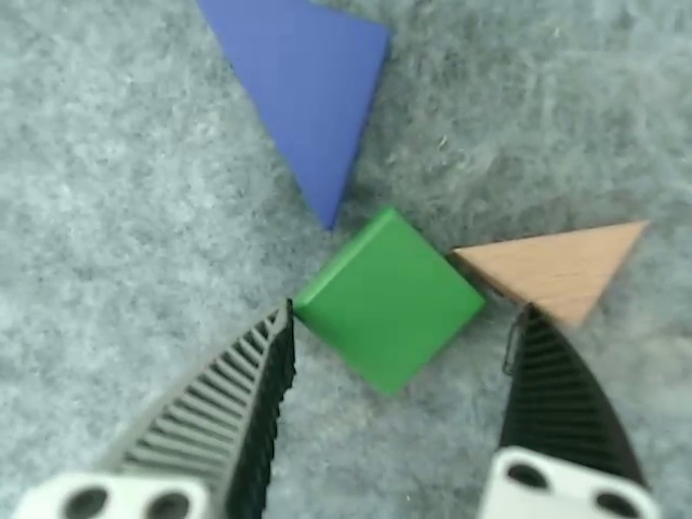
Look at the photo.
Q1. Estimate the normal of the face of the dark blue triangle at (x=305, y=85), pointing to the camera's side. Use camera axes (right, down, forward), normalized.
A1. (0.02, 0.22, -0.98)

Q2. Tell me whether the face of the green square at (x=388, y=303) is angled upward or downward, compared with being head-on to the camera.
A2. down

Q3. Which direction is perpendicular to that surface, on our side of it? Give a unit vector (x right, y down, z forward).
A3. (0.05, 0.21, -0.98)

